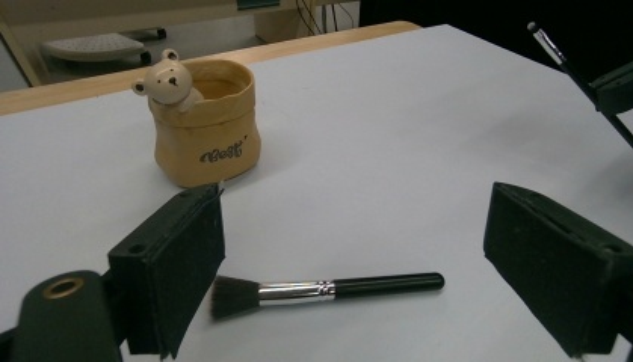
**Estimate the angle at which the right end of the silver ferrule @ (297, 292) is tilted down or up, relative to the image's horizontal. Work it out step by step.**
Ends: right (334, 289); left (259, 295)
Result: 4° up

